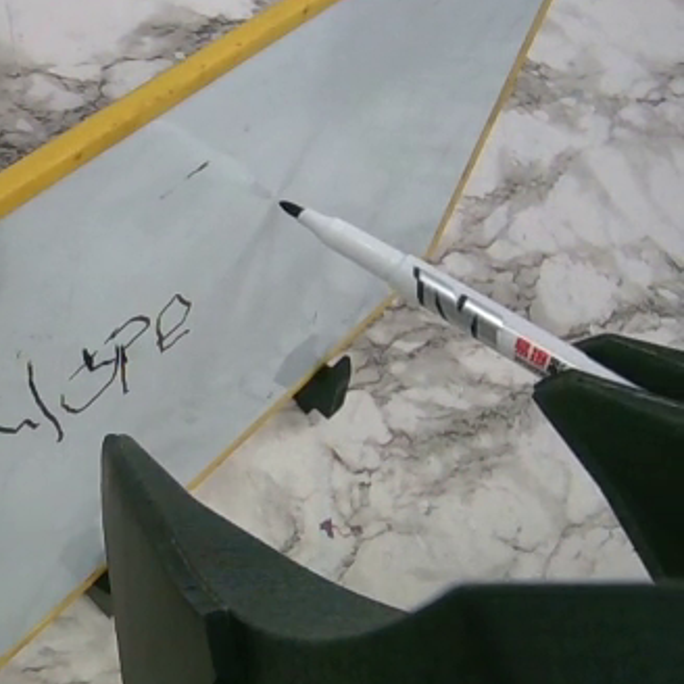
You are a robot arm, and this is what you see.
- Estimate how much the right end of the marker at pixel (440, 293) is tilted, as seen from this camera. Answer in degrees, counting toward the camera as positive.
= 3
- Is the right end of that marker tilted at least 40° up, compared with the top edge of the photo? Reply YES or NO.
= NO
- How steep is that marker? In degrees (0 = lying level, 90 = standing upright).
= 31°
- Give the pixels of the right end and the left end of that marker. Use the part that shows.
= (627, 398) and (278, 203)
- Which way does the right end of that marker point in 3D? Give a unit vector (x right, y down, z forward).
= x=0.83, y=0.54, z=-0.10
